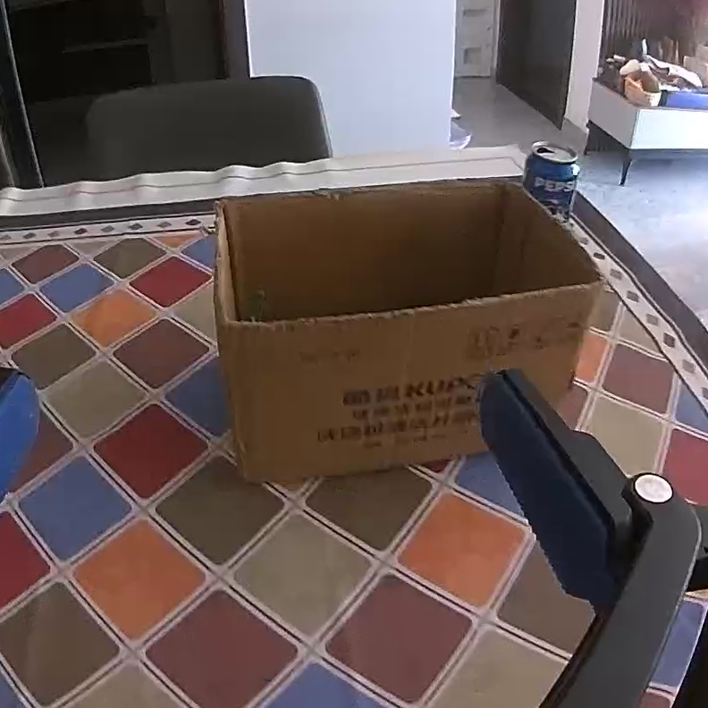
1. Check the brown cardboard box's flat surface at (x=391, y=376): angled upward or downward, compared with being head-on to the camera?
Downward
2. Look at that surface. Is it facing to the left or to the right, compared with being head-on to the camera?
To the right
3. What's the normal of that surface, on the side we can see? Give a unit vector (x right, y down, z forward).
x=0.17, y=0.69, z=-0.70
